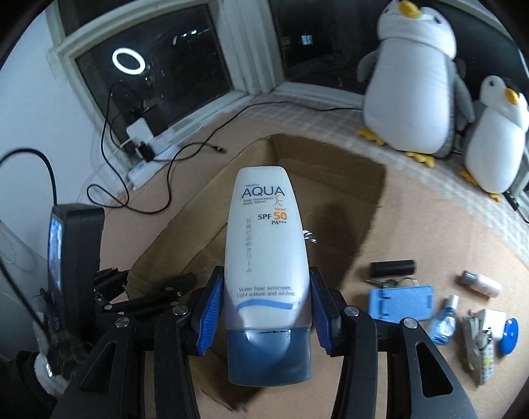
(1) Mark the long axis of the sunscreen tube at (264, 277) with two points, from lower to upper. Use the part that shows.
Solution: (269, 386) and (260, 166)
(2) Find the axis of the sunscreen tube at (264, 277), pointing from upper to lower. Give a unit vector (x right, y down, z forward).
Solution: x=0.04, y=0.83, z=-0.55
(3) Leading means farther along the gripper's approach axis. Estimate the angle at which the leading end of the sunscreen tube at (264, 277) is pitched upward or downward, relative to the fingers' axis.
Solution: 44° upward.
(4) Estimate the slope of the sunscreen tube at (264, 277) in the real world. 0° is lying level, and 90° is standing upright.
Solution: 5°.
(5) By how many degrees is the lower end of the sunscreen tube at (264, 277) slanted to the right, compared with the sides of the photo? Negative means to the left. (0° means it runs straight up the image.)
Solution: 2
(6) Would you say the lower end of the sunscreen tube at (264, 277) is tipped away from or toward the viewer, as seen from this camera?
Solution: Toward the viewer.
